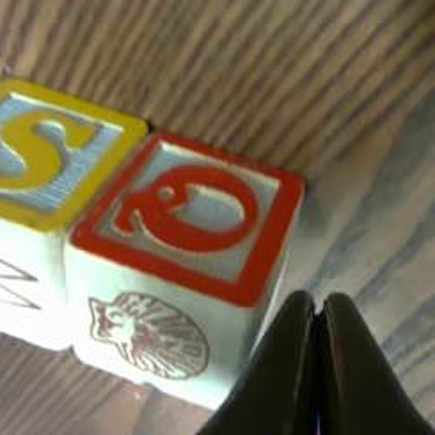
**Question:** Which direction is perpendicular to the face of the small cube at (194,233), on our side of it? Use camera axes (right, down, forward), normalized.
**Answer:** (0.08, -0.62, -0.78)

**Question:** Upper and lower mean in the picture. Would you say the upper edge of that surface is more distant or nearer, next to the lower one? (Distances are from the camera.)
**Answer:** More distant

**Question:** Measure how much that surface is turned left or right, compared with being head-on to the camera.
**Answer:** 3 degrees right

